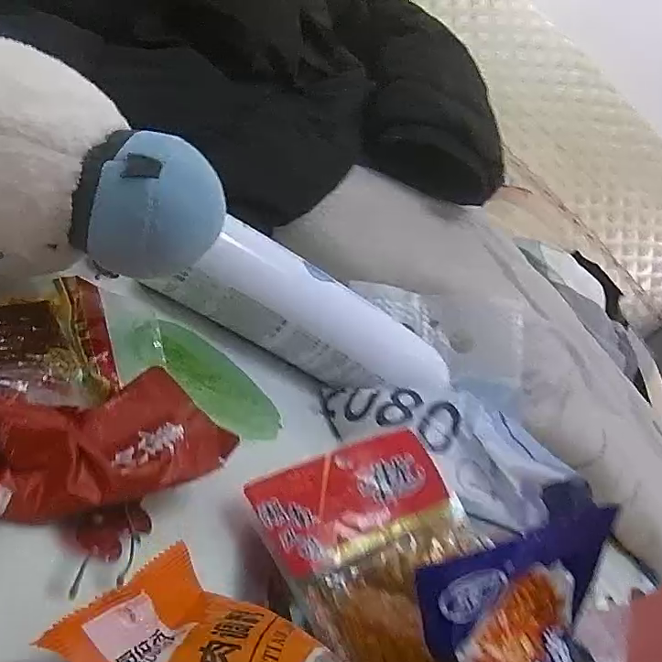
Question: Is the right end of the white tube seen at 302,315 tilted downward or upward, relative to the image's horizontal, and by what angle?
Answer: Down by 26°

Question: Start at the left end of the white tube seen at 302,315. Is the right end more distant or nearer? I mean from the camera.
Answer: More distant

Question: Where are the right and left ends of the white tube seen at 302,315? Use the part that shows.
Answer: 445,392 and 154,247

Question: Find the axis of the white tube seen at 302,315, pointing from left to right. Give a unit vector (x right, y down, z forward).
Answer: [0.81, 0.42, 0.40]

